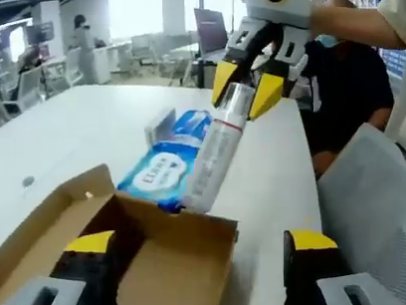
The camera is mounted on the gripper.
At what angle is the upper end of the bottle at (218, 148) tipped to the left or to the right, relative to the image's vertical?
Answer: 21 degrees right
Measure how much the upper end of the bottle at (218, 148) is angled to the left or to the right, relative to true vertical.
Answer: 23 degrees right
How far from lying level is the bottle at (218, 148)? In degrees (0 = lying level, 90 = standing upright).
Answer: 50 degrees
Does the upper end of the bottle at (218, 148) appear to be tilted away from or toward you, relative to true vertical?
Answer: away
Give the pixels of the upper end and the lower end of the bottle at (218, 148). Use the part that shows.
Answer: (243, 84) and (193, 211)
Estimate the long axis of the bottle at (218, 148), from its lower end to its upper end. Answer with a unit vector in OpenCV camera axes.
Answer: (0.37, -0.93, -0.02)
